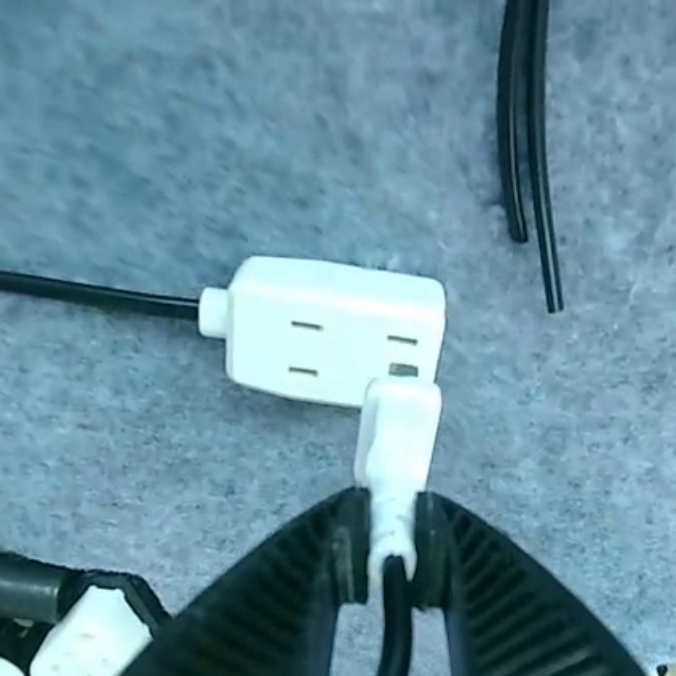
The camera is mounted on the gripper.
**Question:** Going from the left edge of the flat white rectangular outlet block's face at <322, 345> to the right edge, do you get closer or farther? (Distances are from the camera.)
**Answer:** Closer.

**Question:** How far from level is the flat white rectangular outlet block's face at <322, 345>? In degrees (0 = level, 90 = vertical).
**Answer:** 6 degrees.

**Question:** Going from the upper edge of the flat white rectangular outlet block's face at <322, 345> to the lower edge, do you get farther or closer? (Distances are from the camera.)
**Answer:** Farther.

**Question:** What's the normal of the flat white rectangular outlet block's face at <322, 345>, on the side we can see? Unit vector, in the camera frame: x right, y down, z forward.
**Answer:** [-0.20, 0.36, -0.91]

